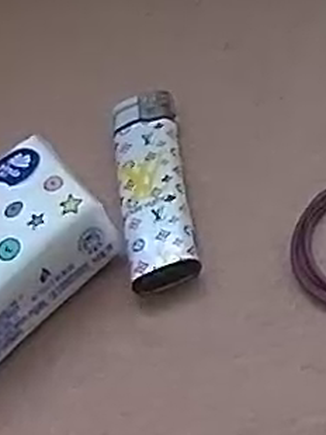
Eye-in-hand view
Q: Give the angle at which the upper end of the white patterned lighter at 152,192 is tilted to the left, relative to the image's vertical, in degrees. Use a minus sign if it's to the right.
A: 7
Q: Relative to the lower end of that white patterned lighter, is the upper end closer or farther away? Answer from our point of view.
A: Farther away.
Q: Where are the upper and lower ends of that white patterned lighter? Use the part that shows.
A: 142,94 and 166,289
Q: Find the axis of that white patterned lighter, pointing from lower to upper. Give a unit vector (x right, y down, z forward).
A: [-0.12, -0.72, 0.69]
